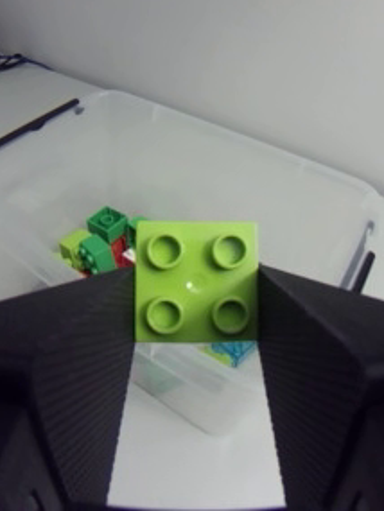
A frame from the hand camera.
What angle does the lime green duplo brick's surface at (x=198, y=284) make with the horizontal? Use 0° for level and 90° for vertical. 46°
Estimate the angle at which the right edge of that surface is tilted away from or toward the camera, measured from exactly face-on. toward by 1°
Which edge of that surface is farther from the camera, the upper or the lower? lower
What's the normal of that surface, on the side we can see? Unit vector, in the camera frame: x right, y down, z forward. (-0.03, 0.08, -1.00)
